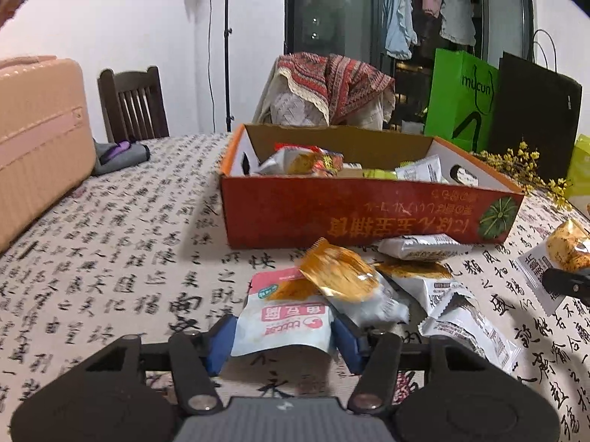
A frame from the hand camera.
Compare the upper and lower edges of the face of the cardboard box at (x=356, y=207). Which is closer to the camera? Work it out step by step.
Normal (right, down, forward): [0.09, 0.55, -0.83]
Result: The upper edge
